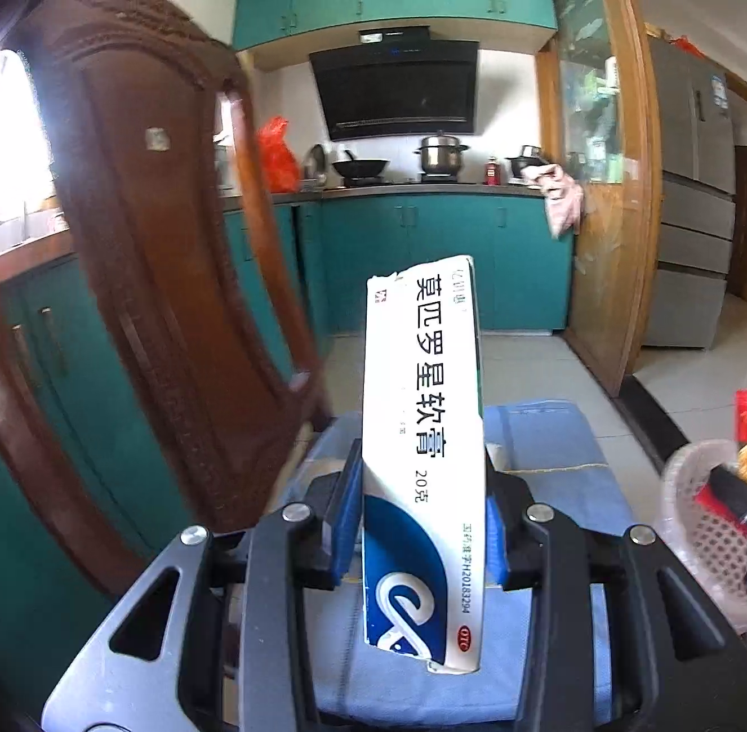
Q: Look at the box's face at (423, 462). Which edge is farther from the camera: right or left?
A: Left.
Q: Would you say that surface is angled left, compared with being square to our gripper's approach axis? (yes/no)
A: Yes.
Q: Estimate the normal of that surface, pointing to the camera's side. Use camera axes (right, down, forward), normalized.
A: x=-0.49, y=-0.29, z=-0.82
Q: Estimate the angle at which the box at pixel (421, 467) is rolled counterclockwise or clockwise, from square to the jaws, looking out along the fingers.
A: 0°.
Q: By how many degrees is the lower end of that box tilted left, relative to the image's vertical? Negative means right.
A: 0
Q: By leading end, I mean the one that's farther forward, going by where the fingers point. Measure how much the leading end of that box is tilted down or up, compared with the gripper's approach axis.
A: Up by 56°.
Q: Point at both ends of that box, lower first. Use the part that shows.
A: (419, 674) and (421, 256)
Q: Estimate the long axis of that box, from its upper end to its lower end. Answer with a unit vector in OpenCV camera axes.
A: x=-0.05, y=0.95, z=-0.31
